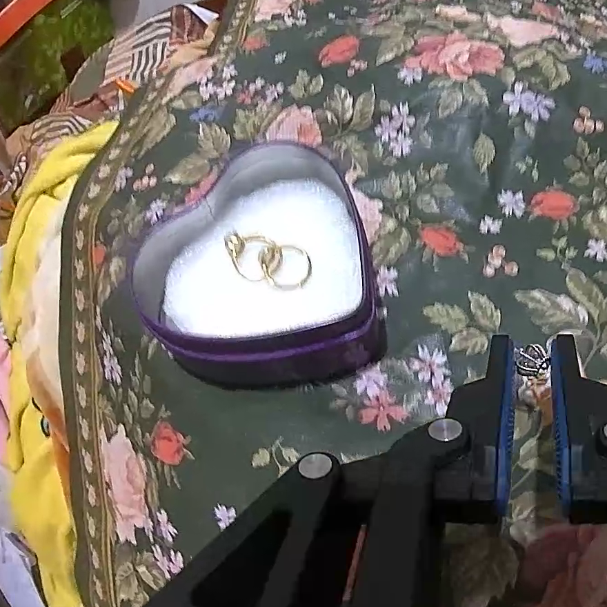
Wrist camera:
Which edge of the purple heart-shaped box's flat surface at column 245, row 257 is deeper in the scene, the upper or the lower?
the upper edge
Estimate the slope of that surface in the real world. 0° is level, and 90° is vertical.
5°
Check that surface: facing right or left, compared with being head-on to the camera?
left
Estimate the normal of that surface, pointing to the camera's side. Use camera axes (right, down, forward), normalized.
x=-0.31, y=-0.55, z=-0.78
